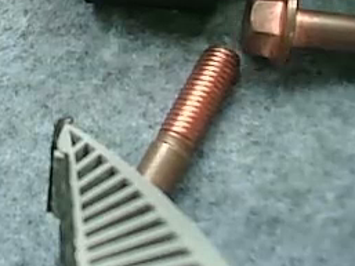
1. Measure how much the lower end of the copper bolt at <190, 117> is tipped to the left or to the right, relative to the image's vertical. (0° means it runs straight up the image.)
28 degrees to the left
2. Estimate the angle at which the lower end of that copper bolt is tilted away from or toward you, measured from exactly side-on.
19 degrees toward me
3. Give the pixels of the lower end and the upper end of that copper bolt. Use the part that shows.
<154, 186> and <228, 48>
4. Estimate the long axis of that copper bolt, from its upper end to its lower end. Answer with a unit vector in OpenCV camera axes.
x=-0.44, y=0.85, z=-0.30
